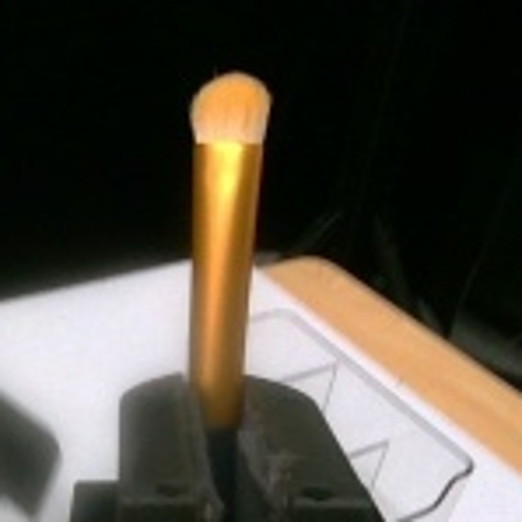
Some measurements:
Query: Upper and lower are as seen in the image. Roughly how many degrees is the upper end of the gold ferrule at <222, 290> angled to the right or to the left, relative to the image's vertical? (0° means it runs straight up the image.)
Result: 3 deg to the right
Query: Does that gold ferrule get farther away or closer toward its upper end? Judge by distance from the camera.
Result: closer
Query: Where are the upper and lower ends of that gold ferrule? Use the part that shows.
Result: <229, 145> and <215, 429>
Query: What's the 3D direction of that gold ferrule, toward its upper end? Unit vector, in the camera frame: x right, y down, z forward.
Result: [0.05, -0.97, -0.24]
